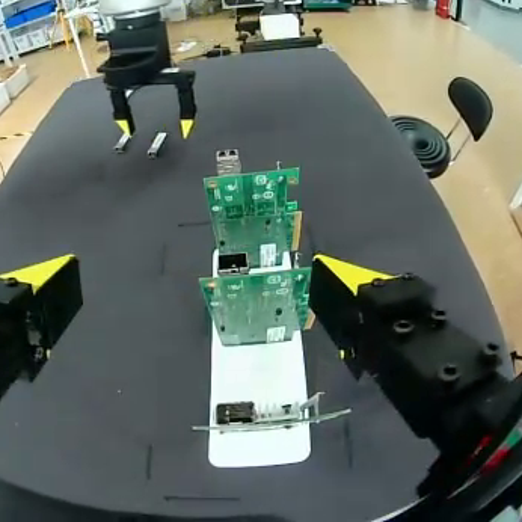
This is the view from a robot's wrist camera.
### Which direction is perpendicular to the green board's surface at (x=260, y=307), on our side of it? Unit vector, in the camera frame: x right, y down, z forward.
(0.11, 0.84, -0.53)

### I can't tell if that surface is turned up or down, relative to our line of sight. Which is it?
Down.

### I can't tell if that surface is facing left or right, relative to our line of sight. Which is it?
Right.

